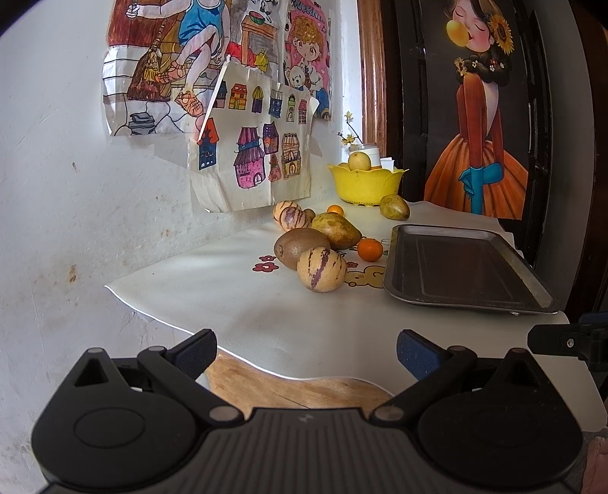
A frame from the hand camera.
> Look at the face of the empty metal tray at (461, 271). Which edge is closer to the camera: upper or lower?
The lower edge.
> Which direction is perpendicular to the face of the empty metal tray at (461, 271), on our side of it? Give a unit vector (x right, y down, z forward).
[-0.04, -0.94, -0.33]
